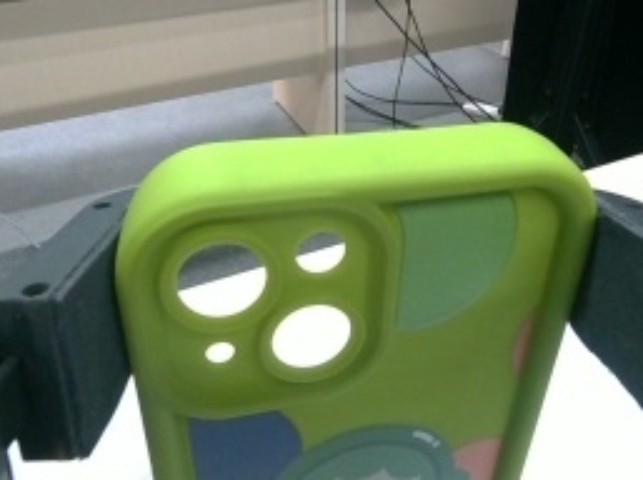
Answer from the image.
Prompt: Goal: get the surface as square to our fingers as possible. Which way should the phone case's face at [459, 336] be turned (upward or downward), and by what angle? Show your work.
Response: Normal (right, down, forward): [0.20, 0.51, -0.84]
Fingers: [-0.01, -0.40, 0.92]
Result: Turn it 7 degrees up

